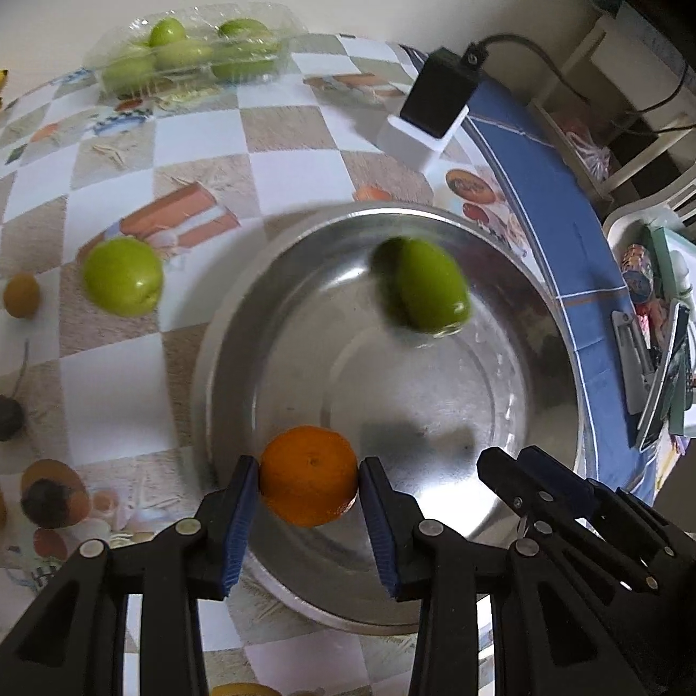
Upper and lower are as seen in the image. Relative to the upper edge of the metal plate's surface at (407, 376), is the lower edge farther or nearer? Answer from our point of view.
Nearer

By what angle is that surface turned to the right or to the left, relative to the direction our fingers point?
9° right

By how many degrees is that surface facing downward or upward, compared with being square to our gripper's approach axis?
23° up

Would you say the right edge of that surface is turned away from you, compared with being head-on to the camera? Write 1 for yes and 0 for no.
1

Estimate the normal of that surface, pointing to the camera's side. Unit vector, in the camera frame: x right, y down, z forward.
x=0.28, y=-0.22, z=-0.93

